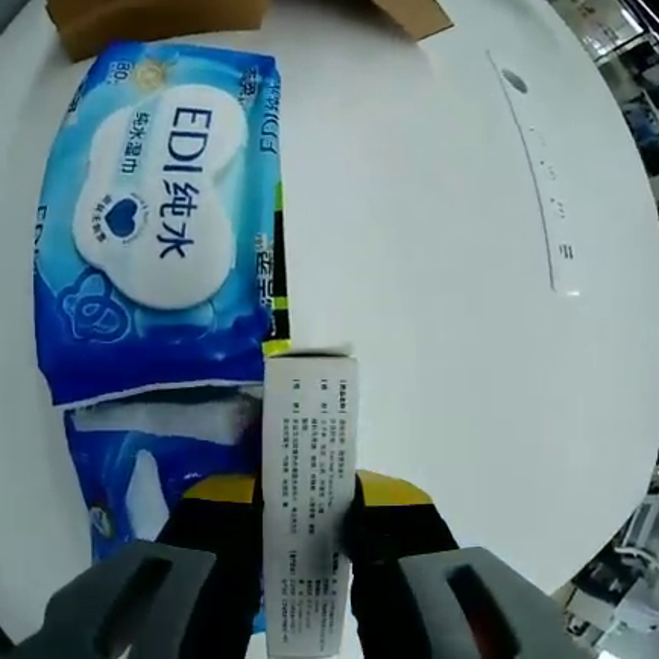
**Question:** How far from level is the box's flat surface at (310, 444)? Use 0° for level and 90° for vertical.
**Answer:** 16°.

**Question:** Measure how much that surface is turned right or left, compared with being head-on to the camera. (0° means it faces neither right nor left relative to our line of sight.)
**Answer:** 5° right.

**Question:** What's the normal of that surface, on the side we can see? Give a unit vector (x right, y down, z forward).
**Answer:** x=0.14, y=-0.26, z=-0.96

